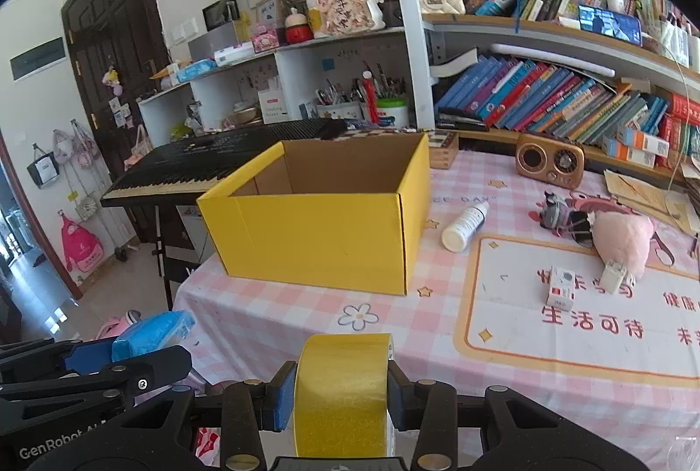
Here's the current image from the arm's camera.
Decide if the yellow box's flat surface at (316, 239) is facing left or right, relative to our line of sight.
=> Left
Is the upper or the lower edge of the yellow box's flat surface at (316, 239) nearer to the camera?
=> Upper
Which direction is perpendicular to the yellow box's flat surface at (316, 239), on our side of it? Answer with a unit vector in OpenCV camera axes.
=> [-0.31, 0.55, -0.78]
